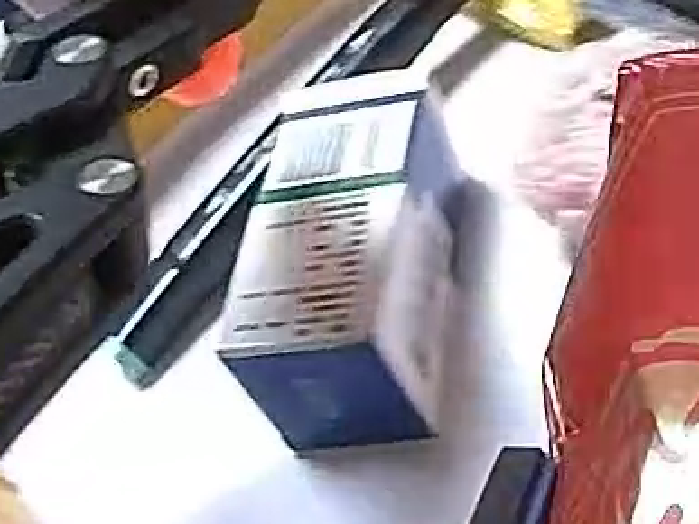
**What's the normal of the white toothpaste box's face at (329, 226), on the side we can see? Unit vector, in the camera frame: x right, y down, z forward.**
x=-0.37, y=-0.61, z=-0.70

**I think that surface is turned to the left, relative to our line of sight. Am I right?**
Yes

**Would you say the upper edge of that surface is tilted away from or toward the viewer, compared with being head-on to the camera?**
Away

